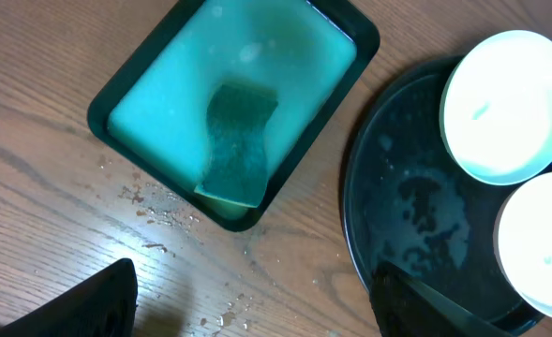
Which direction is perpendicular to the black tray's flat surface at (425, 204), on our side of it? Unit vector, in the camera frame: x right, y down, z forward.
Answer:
(0.27, -0.01, -0.96)
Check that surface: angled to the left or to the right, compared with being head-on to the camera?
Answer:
right
